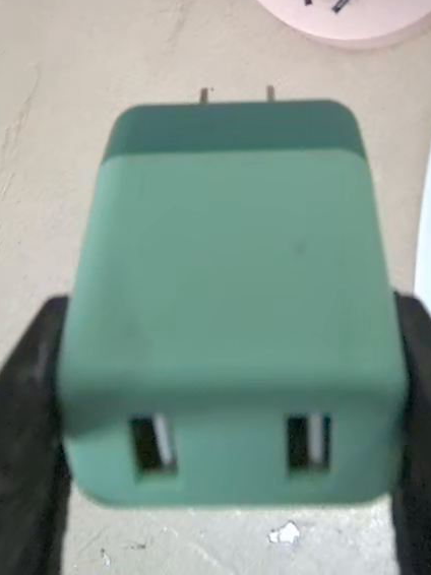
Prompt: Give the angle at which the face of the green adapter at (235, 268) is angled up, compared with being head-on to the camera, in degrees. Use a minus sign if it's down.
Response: 34

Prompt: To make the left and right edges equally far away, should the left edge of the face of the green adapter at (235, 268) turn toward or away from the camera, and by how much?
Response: turn it 2 degrees toward the camera

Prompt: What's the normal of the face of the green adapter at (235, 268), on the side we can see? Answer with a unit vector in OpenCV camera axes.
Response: [-0.05, -0.54, -0.84]

